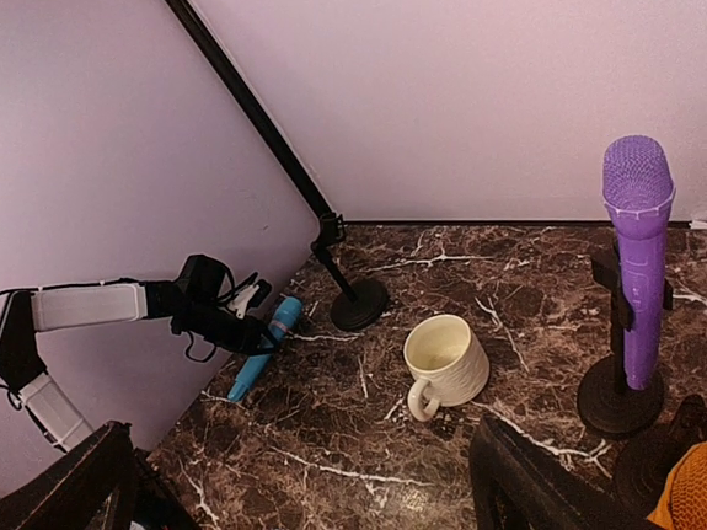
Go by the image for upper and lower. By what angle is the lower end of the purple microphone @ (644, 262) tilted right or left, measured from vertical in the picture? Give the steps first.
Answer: Ends: lower (638, 389); upper (631, 136)
Result: 1 deg right.
